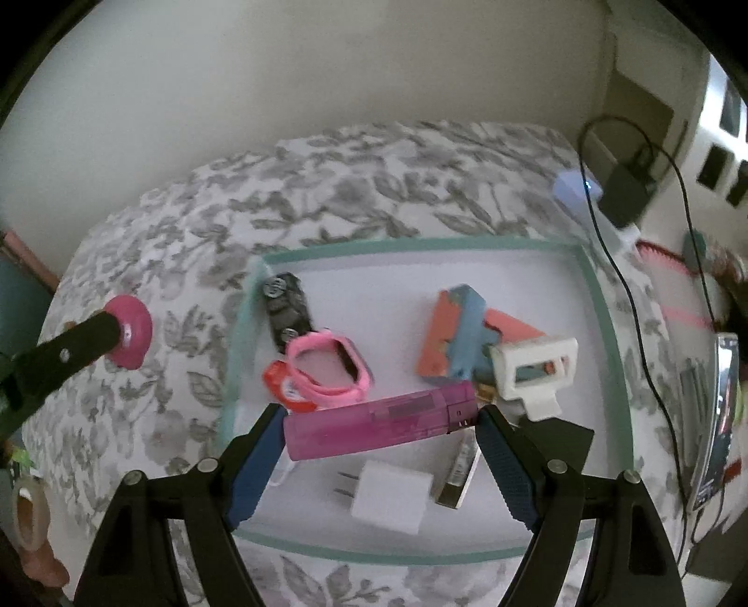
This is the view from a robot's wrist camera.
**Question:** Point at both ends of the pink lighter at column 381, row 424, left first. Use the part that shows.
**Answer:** column 285, row 441 and column 476, row 400

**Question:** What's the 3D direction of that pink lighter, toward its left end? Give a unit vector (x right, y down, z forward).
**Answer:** [-0.98, 0.19, -0.08]

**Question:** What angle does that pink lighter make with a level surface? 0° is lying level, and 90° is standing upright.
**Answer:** 7°

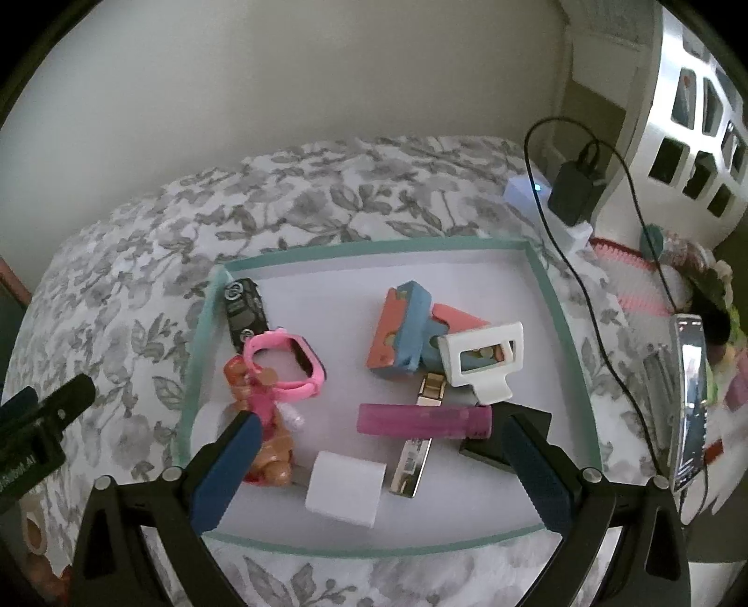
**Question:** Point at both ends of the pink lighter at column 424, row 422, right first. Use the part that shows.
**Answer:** column 491, row 423 and column 357, row 419

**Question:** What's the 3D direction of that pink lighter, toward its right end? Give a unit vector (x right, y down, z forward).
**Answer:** [0.96, -0.03, -0.26]

